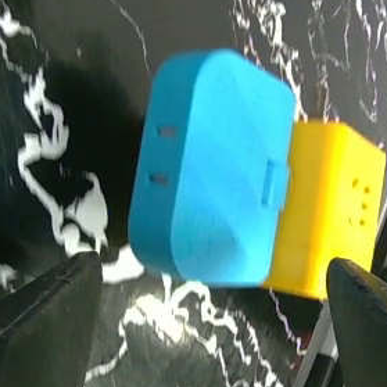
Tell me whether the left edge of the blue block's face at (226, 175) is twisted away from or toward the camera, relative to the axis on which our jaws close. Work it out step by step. Normal (right, down, forward): x=0.77, y=0.09, z=-0.63
Line between the fingertips: x=1.00, y=0.01, z=-0.05
Result: toward
